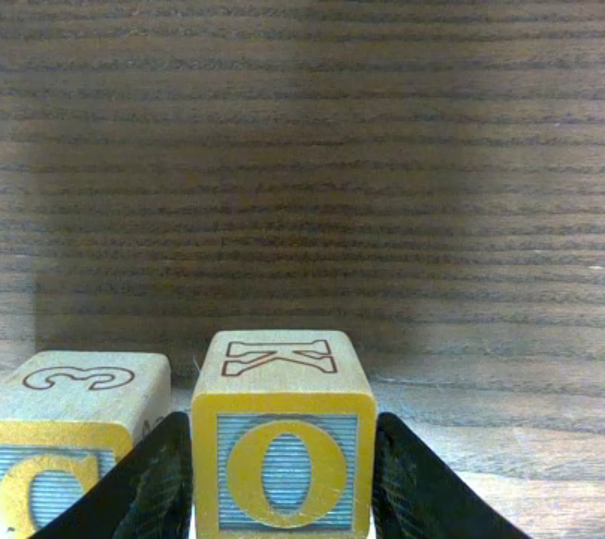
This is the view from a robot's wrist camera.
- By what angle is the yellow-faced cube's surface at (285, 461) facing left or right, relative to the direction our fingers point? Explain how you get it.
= Normal (right, down, forward): [0.07, 0.15, -0.99]
Fingers: [-0.05, -0.44, 0.90]
Result: right by 1 degree
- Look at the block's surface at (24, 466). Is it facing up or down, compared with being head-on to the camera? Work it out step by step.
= Normal (right, down, forward): [0.06, 0.13, -0.99]
Result: down
